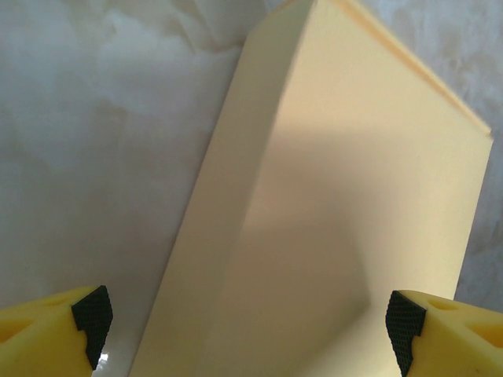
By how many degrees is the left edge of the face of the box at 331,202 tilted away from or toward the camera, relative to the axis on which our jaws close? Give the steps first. Normal (right, down, forward): (0.46, 0.05, -0.89)
Line between the fingertips: (1.00, 0.01, 0.01)
Result: 27° toward the camera
